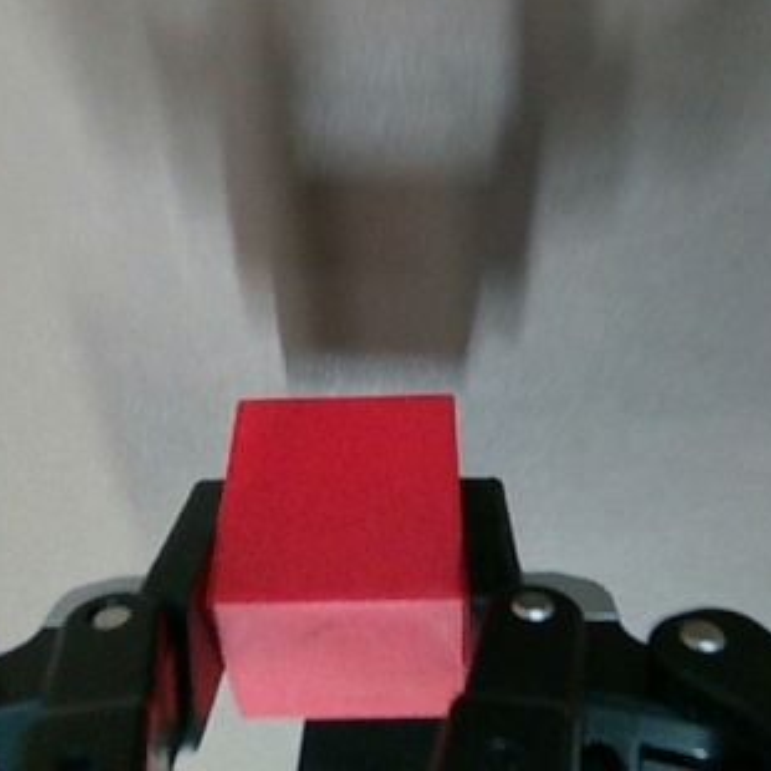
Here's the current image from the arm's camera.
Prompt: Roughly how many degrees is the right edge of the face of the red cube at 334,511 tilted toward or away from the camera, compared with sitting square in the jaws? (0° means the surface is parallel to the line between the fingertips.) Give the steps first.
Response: Normal (right, down, forward): (-0.05, -0.63, -0.78)
Line between the fingertips: (1.00, -0.01, -0.02)
Result: 1° toward

